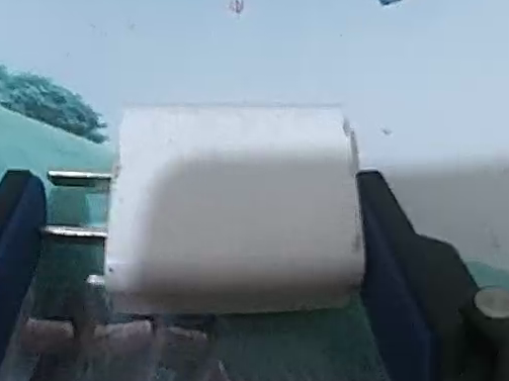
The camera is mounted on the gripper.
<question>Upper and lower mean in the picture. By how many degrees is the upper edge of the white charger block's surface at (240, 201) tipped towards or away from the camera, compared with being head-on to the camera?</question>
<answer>away from the camera by 23°</answer>
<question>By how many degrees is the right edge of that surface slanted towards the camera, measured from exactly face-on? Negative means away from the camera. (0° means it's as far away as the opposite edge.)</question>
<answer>-2</answer>
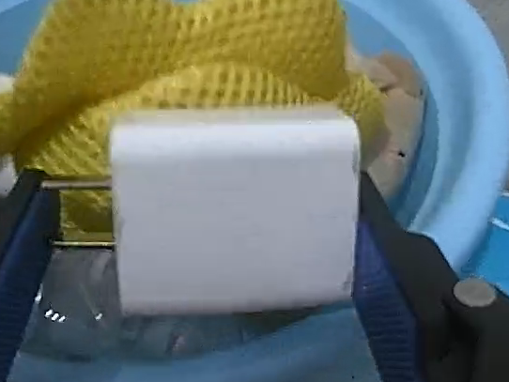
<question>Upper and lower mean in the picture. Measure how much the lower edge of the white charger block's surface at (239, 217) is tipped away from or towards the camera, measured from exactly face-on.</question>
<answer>away from the camera by 5°</answer>
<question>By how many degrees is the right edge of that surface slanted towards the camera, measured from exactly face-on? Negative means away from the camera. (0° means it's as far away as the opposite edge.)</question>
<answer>-2</answer>
